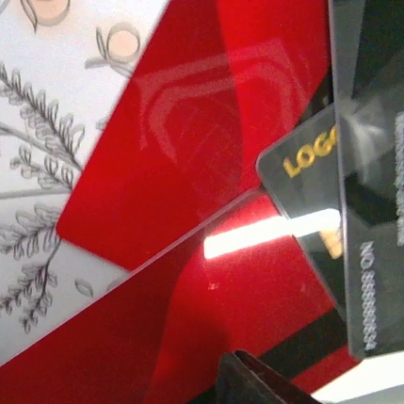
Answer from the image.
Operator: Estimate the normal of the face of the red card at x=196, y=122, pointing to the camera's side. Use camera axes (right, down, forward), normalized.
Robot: [0.30, 0.17, -0.94]
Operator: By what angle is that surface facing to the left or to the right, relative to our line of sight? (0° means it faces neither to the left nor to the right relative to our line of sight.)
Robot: 17° right
